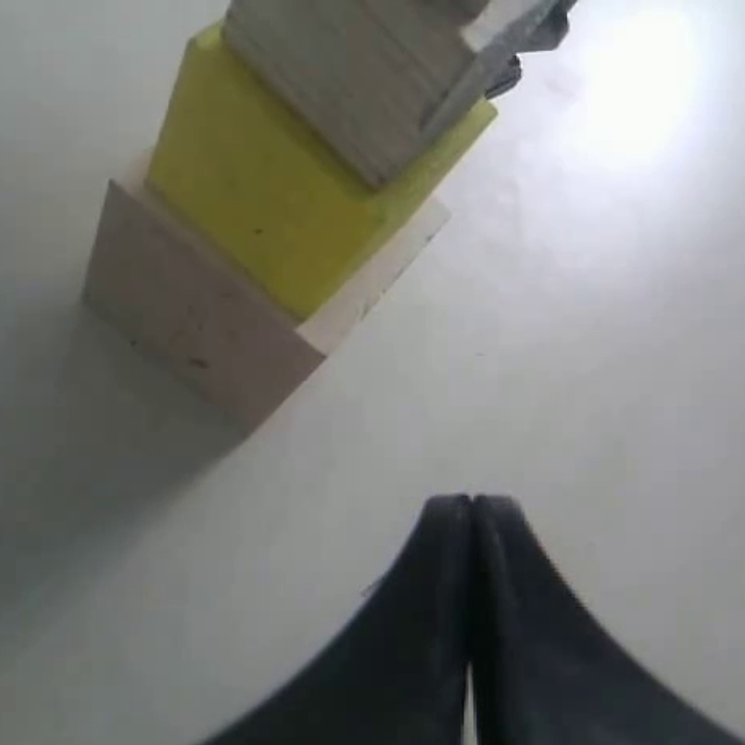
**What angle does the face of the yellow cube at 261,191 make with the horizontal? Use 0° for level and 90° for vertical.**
87 degrees

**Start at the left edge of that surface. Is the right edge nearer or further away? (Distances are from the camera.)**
nearer

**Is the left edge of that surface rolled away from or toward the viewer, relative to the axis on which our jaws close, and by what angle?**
away from the viewer by 25 degrees

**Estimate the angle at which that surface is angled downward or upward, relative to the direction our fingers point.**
downward by 24 degrees

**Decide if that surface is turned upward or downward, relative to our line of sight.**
downward

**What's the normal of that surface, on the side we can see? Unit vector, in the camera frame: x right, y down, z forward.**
(-0.50, 0.65, -0.57)

